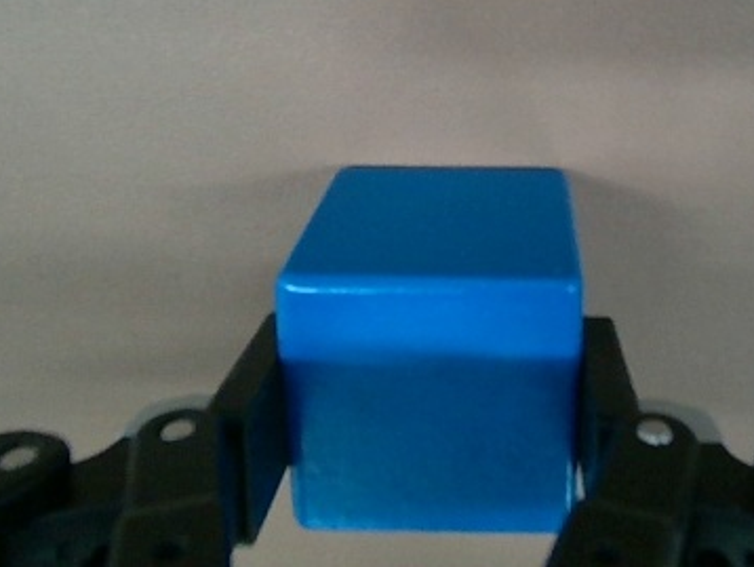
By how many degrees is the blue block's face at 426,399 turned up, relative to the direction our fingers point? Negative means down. -3
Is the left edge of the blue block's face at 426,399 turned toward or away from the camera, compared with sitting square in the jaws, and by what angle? away by 1°
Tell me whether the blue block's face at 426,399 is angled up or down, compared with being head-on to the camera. down
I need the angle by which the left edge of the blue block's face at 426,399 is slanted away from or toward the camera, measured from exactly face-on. away by 6°
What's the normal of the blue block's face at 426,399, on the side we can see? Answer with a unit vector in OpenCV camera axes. [-0.15, 0.42, -0.90]
